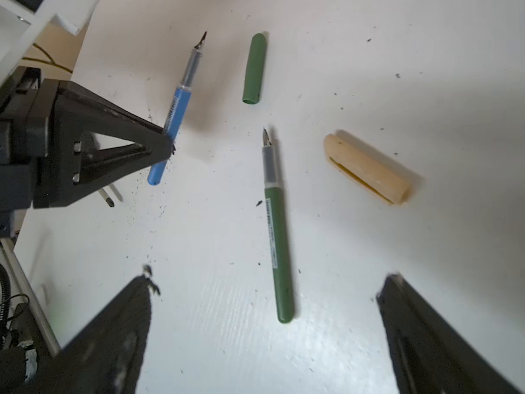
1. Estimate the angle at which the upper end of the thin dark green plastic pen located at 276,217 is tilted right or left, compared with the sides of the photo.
6 degrees left.
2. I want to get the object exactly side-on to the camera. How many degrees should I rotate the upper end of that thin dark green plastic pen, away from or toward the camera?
Turn it 6 degrees toward the camera.
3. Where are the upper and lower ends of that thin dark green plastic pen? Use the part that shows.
266,129 and 287,322
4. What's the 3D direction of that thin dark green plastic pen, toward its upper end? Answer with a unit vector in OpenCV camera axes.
x=-0.10, y=-0.98, z=0.16
